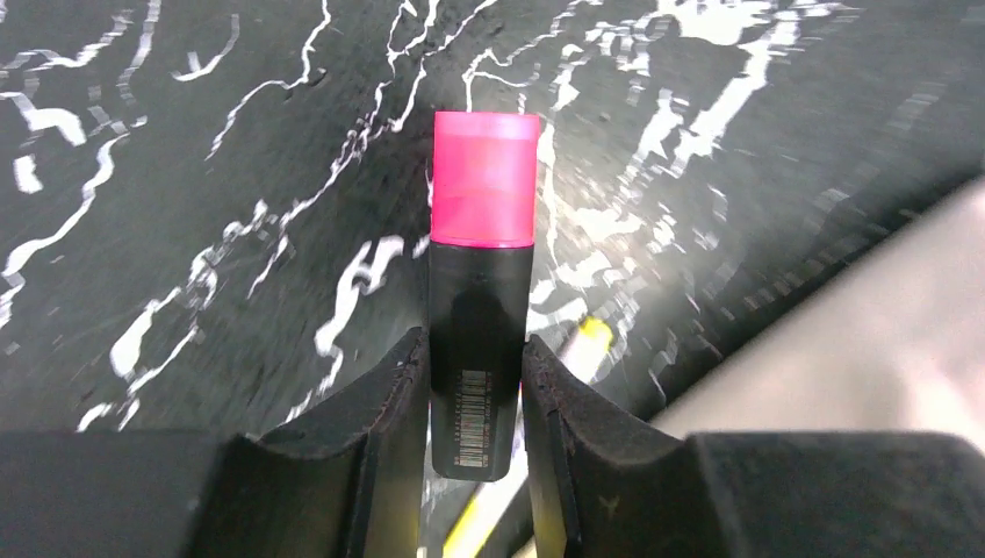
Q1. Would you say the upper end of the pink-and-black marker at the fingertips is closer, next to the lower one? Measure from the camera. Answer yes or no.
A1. Yes.

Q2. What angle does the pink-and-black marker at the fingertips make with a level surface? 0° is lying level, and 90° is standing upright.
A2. 2°.

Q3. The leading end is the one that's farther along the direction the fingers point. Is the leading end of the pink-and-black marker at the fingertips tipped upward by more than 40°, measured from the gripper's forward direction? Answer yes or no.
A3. Yes.

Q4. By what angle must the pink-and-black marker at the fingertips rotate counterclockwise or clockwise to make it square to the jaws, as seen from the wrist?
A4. Turn it CCW by 3°.

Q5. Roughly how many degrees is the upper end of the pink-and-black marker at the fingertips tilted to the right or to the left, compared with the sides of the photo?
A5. Right by 3°.

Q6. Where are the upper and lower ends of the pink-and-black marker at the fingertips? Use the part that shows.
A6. (487, 113) and (468, 480)

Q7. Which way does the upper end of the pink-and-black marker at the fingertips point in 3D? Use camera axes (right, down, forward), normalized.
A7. x=0.06, y=-0.95, z=-0.29

